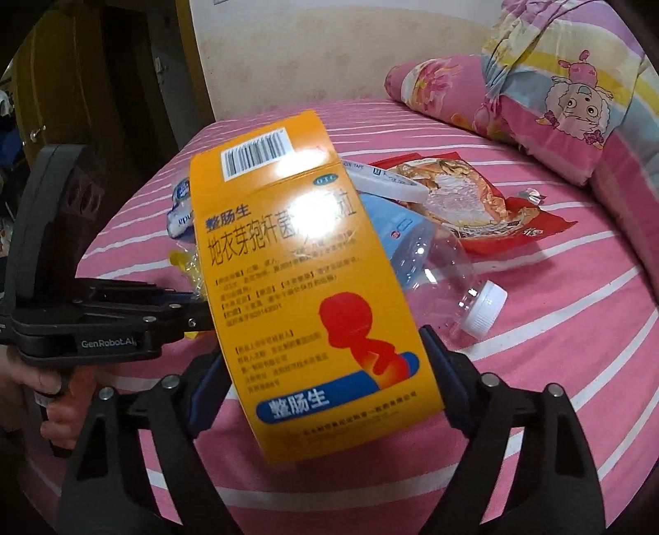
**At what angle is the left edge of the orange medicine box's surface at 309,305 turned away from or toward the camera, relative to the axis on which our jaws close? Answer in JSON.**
{"direction": "away", "degrees": 1}

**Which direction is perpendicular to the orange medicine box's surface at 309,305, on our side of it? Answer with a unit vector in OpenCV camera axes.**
(-0.02, -0.25, -0.97)

